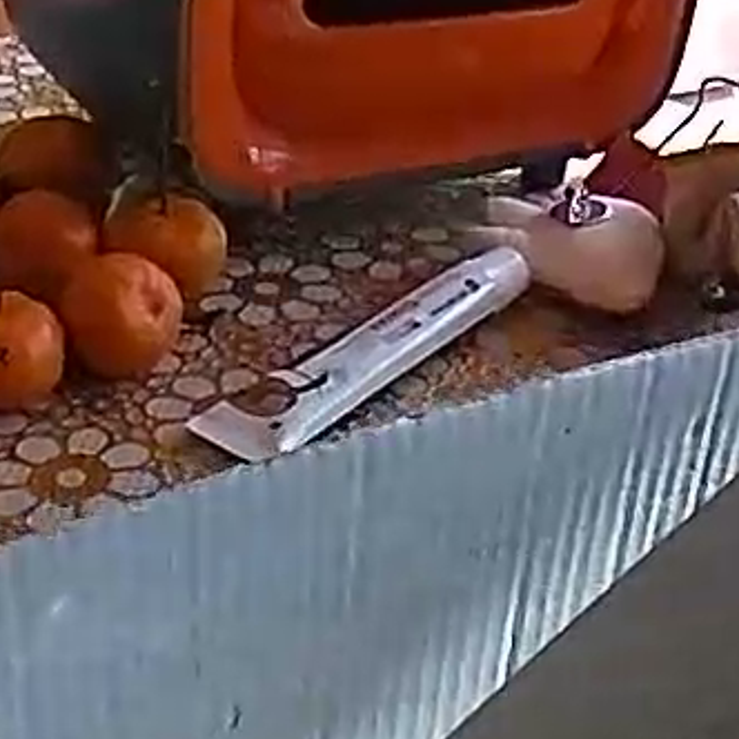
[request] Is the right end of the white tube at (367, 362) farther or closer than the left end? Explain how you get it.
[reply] Ends: right (521, 256); left (214, 471)
Axis, left to right (right, down, forward): x=0.62, y=-0.45, z=0.64
Result: Farther.
